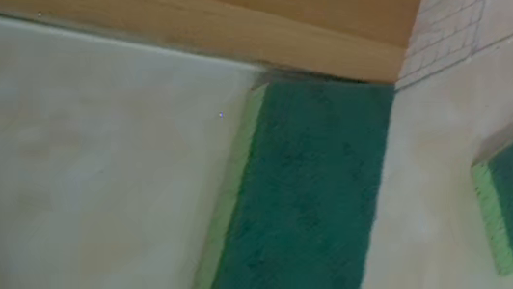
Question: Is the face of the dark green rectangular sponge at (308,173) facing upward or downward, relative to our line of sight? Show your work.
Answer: Normal (right, down, forward): [0.47, -0.14, -0.87]
Result: Up

